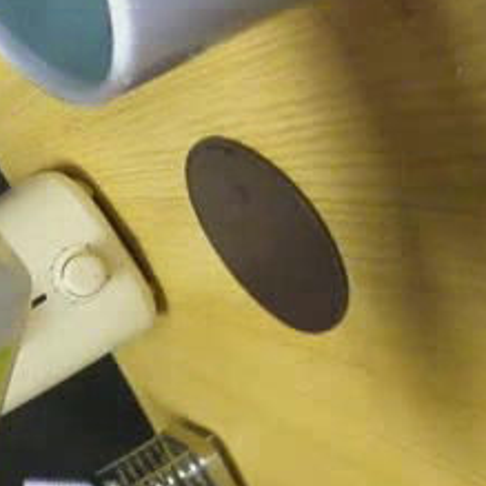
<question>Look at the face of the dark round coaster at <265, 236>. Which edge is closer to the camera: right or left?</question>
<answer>Right</answer>
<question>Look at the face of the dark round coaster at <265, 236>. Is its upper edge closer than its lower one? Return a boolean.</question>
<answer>True</answer>
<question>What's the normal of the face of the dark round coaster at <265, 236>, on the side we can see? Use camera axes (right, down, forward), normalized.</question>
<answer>(-0.73, 0.53, -0.43)</answer>
